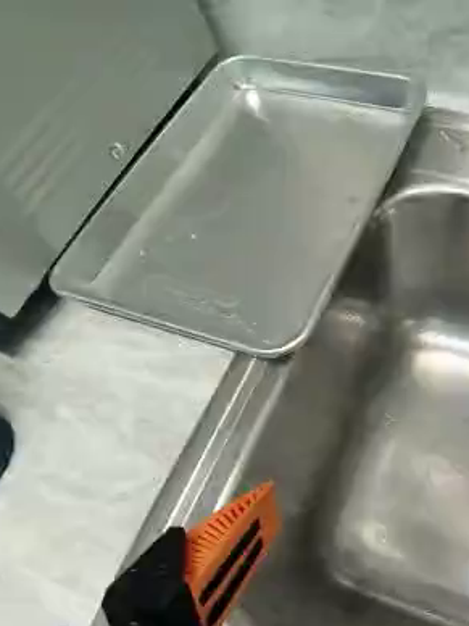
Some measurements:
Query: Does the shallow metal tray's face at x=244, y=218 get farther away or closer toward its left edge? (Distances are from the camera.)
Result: farther away
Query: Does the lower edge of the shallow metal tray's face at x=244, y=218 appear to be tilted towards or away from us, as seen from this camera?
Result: towards us
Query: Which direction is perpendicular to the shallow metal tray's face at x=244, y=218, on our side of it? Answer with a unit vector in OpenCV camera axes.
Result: (-0.44, -0.53, -0.72)
